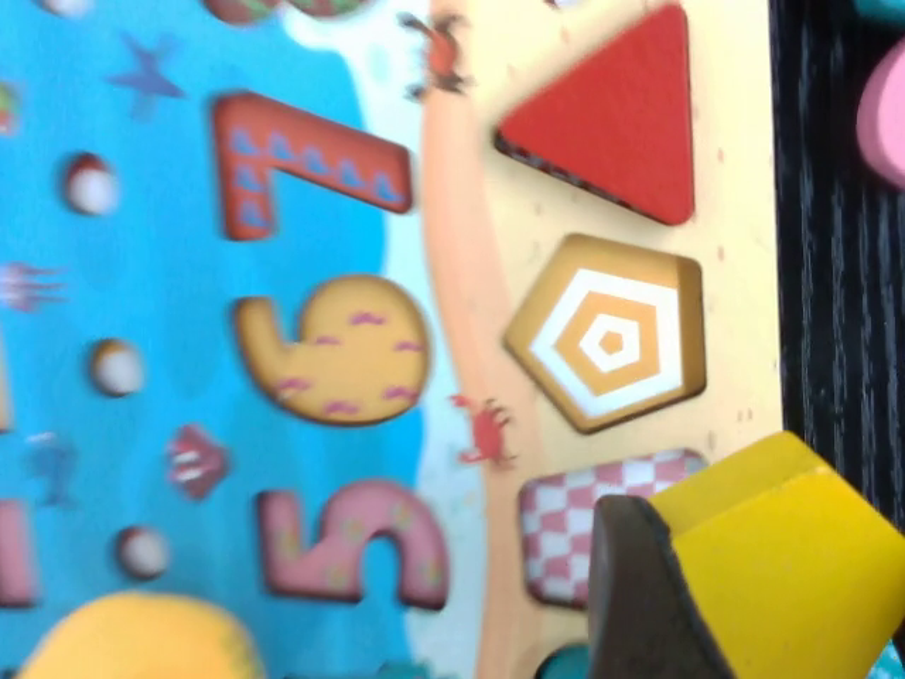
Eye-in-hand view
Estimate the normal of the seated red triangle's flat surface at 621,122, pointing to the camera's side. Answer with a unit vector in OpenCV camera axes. x=-0.13, y=0.13, z=-0.98
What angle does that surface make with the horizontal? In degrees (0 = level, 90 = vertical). 3°
